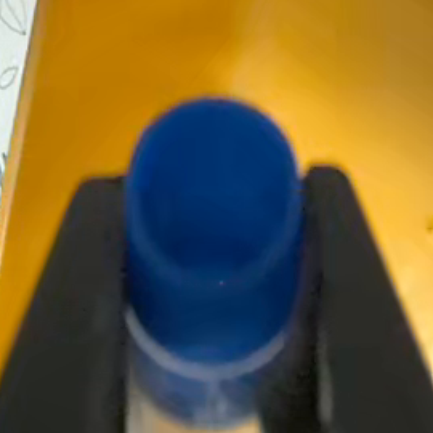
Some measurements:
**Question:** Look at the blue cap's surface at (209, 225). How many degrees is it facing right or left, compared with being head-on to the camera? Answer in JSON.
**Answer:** {"direction": "left", "degrees": 4}

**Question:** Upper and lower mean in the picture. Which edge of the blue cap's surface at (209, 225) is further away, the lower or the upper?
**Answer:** the upper edge

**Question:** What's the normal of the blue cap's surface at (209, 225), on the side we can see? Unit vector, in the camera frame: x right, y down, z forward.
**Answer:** (-0.07, -0.29, -0.95)

